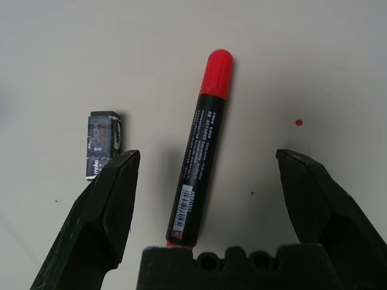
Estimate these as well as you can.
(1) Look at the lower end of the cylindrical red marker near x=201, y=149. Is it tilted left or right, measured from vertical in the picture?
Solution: Left
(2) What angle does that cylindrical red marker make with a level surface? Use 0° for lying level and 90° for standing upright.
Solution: 1°
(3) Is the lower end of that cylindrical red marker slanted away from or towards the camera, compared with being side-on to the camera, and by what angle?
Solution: 5° towards
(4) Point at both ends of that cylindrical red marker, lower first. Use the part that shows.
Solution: x=178, y=248 and x=224, y=50
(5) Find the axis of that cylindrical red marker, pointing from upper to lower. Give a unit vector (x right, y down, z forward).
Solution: x=-0.23, y=0.97, z=-0.08
